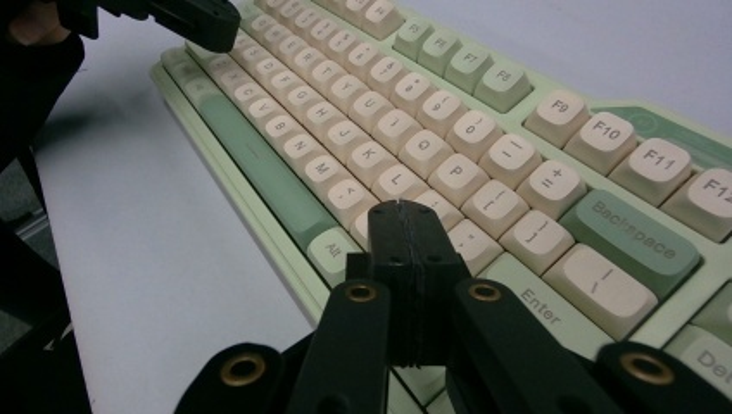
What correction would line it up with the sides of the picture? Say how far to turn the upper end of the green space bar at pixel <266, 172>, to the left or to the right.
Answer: Turn it 39 degrees right.
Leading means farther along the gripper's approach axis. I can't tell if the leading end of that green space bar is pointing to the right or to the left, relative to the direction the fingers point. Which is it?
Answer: Left.
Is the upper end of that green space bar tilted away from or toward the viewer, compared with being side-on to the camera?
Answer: Away.
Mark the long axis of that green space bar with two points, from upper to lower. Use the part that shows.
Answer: <207, 97> and <320, 239>
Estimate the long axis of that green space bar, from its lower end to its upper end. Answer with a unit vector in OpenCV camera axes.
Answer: x=-0.59, y=-0.61, z=0.53
